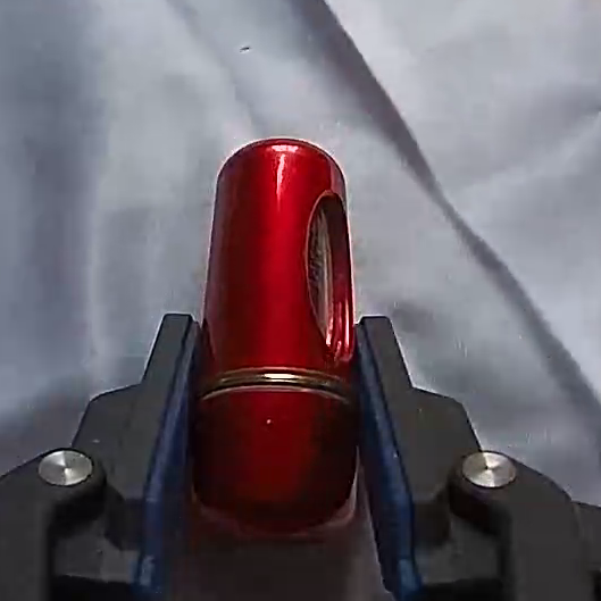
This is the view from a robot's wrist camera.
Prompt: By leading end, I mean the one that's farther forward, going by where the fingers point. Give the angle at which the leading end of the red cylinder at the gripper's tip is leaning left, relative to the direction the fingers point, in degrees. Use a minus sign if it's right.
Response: -1

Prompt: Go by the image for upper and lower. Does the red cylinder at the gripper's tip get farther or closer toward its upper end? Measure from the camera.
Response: farther

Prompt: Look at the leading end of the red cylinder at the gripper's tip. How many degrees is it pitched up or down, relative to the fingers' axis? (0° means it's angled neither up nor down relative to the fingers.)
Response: up by 35 deg

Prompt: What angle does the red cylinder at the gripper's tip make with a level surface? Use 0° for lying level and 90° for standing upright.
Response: 5 deg

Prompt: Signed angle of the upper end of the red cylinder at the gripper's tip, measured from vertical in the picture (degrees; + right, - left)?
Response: 1

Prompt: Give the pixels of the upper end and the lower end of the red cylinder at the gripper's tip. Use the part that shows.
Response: (279, 139) and (274, 536)

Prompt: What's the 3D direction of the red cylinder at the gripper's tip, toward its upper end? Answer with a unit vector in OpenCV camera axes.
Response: (-0.01, -0.89, 0.45)

